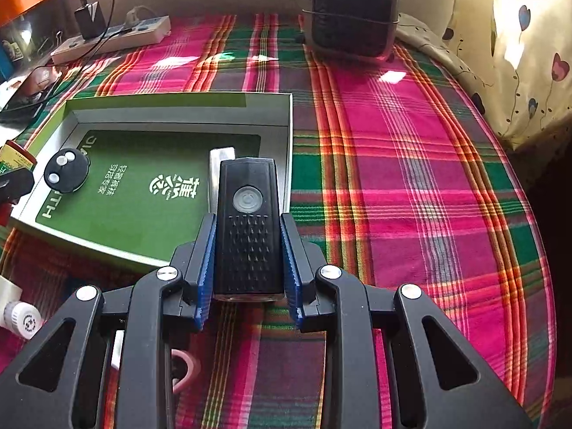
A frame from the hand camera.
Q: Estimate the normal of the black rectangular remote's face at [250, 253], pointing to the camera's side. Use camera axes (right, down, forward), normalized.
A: x=0.06, y=-0.34, z=-0.94
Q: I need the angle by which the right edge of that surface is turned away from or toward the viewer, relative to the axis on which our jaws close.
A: toward by 5°
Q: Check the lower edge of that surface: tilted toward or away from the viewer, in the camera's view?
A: toward
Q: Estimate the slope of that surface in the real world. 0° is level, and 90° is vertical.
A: 10°
